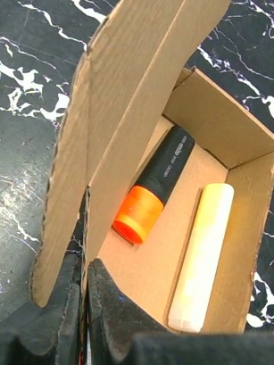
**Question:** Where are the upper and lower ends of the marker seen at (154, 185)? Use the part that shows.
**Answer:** (184, 129) and (125, 238)

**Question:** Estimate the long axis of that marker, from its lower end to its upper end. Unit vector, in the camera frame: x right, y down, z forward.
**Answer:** [0.40, -0.70, 0.59]

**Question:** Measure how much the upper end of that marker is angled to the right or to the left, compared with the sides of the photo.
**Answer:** To the right by 29 degrees.

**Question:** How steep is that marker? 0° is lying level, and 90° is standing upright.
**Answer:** 5 degrees.

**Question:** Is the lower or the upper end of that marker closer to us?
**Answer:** The lower end.

